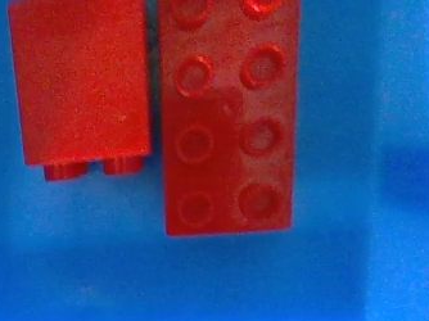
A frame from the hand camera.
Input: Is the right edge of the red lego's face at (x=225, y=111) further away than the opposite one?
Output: yes
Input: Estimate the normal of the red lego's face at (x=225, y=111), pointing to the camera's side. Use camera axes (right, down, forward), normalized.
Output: x=0.14, y=0.08, z=-0.99
